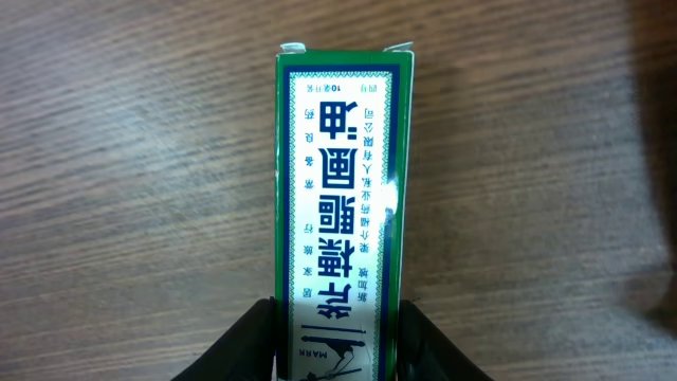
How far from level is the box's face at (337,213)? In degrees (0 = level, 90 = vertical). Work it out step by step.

Normal (right, down, forward): (-0.08, 0.10, -0.99)
Up: (-0.12, 0.13, -0.98)
Result: 3°.

